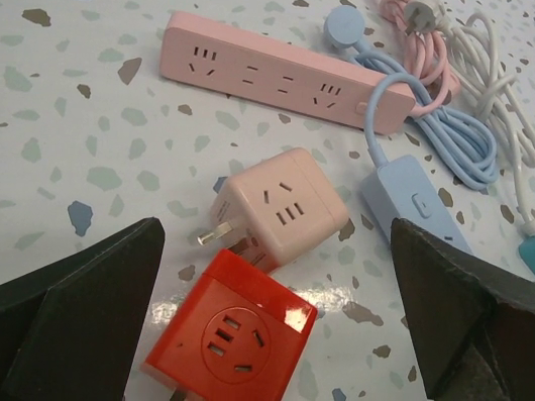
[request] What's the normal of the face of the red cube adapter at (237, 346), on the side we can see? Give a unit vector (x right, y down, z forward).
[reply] x=0.31, y=-0.40, z=-0.86
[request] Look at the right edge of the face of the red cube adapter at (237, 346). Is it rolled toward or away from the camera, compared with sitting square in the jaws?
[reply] away from the camera
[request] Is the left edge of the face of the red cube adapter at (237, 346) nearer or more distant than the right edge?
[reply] nearer
